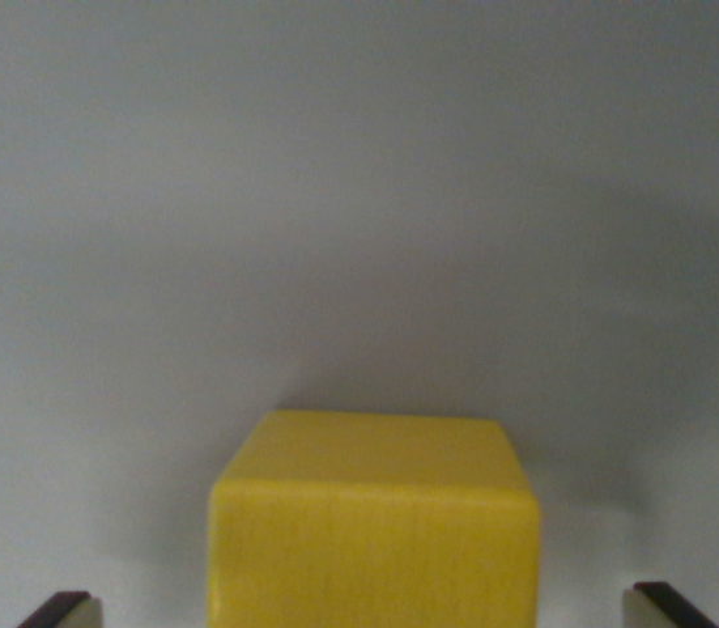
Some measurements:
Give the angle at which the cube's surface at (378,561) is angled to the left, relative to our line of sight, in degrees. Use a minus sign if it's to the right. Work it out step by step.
Normal (right, down, forward): (-0.02, 0.03, -1.00)
Result: 0
